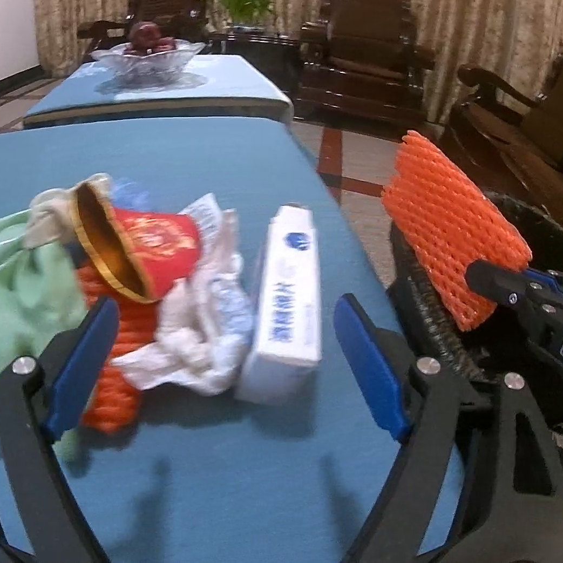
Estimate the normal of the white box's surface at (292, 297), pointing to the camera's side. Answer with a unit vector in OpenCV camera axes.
(0.17, -0.66, -0.73)
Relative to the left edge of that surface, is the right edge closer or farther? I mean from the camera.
Farther.
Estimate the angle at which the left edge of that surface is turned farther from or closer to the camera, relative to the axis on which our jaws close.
Closer by 3 degrees.
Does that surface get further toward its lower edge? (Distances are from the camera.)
No.
